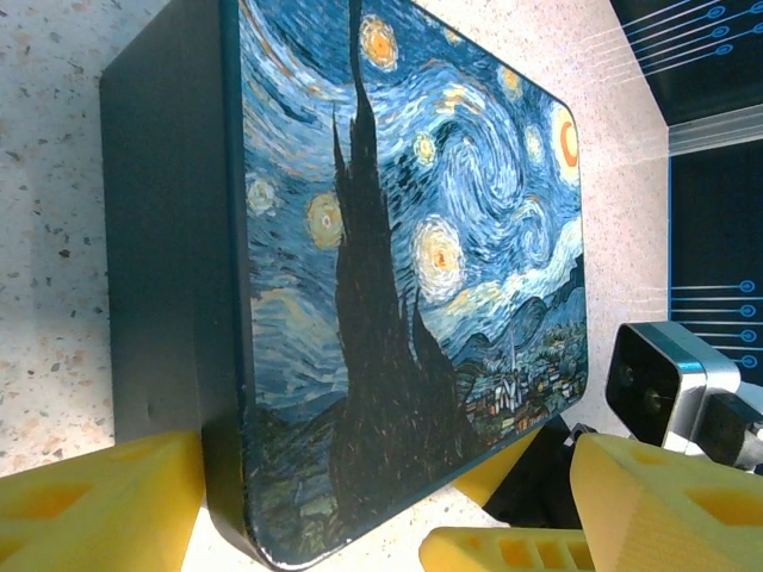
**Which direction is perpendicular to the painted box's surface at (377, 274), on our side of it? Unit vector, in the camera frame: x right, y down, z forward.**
x=0.72, y=-0.02, z=-0.70

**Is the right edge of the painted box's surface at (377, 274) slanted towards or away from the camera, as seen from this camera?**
Away from the camera.

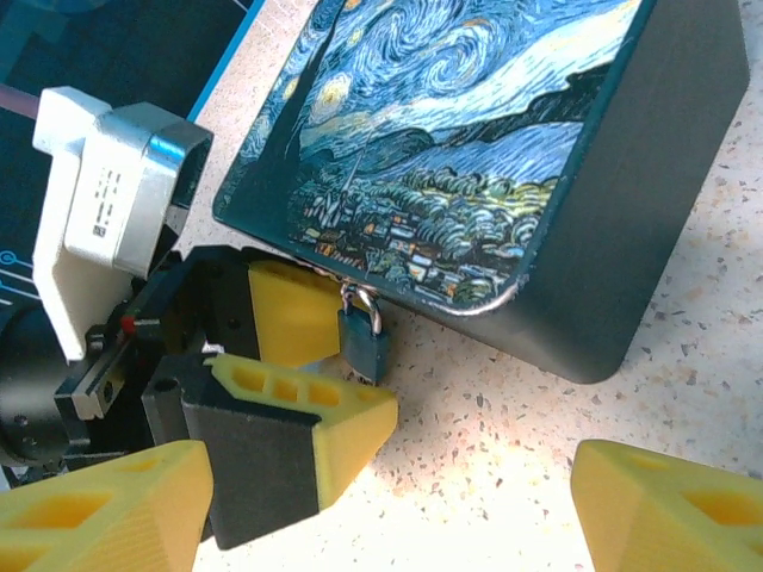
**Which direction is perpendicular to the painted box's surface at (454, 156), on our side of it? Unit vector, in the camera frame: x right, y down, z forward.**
x=-0.66, y=-0.34, z=-0.67

